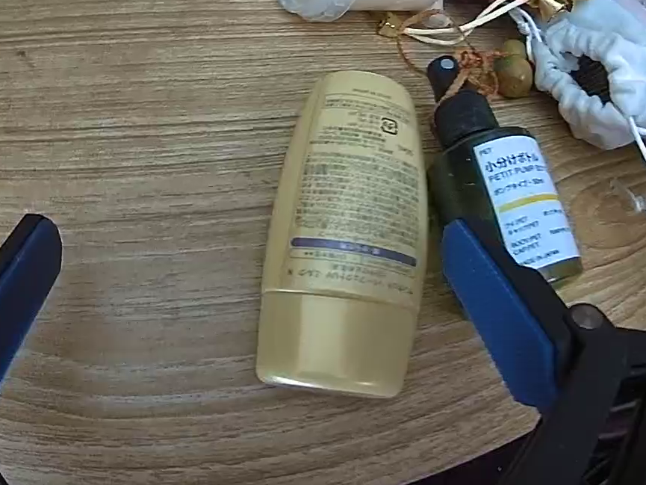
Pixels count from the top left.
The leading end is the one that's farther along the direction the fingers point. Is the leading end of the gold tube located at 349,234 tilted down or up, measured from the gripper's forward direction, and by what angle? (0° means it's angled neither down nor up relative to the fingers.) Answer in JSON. {"direction": "up", "degrees": 36}
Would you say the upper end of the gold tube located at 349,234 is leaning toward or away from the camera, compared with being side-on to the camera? away
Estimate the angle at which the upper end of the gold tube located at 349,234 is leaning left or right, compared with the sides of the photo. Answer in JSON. {"direction": "right", "degrees": 6}
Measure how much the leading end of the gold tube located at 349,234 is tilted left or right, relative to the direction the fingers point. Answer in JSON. {"direction": "right", "degrees": 13}
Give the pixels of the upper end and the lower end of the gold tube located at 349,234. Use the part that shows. 360,71 and 329,394
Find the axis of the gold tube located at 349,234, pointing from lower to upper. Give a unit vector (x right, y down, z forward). [0.11, -0.93, 0.35]
